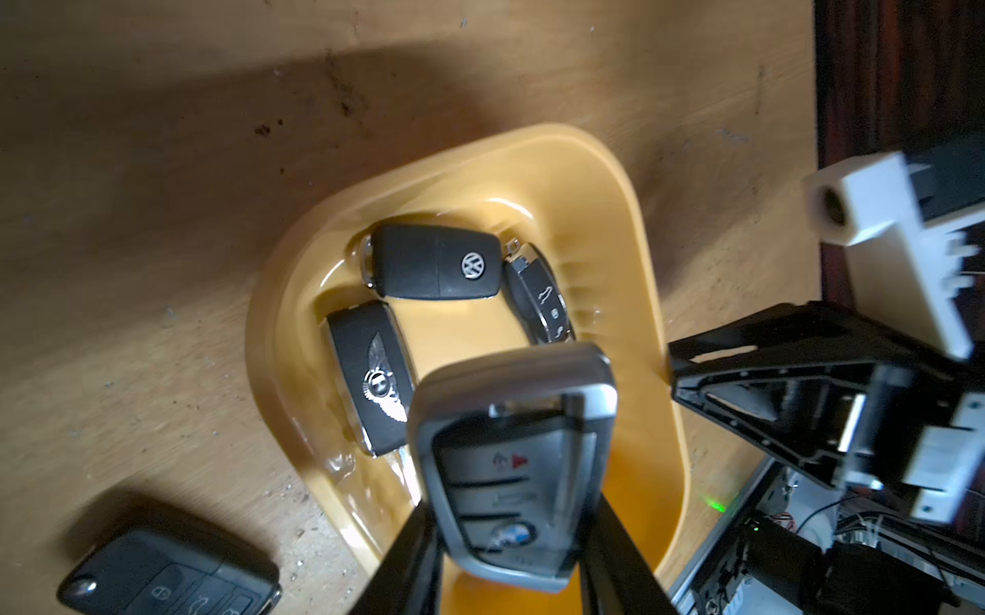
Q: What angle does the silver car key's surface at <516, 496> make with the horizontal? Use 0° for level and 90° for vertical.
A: 37 degrees
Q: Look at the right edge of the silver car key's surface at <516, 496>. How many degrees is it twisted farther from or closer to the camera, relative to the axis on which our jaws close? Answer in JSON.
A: {"direction": "none", "degrees": 0}
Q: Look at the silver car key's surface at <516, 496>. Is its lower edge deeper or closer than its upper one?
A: Deeper
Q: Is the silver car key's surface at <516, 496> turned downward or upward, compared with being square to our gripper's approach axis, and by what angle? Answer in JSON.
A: {"direction": "down", "degrees": 1}
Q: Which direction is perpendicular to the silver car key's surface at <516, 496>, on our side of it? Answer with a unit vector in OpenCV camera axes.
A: [-0.03, 0.45, -0.89]
